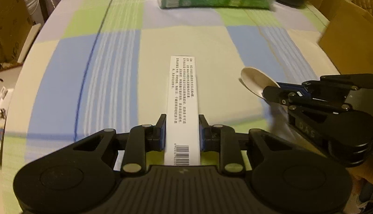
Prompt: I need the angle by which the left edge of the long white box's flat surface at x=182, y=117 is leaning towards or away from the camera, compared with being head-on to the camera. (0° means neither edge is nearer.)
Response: 1° towards the camera

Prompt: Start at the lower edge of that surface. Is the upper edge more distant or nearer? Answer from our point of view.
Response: more distant

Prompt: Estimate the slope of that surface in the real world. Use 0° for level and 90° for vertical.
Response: 4°

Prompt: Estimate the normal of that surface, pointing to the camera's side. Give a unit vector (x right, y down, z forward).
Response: x=0.04, y=-0.48, z=-0.88

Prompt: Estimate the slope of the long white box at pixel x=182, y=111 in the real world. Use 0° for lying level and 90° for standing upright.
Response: 1°

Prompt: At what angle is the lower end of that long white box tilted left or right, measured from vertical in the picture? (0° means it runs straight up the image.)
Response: 0°

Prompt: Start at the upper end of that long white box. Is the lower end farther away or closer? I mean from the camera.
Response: closer

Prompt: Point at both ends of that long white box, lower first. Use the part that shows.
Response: x=182, y=165 and x=182, y=55

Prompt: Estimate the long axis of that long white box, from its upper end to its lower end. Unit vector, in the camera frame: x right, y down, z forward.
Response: x=0.01, y=0.88, z=-0.48

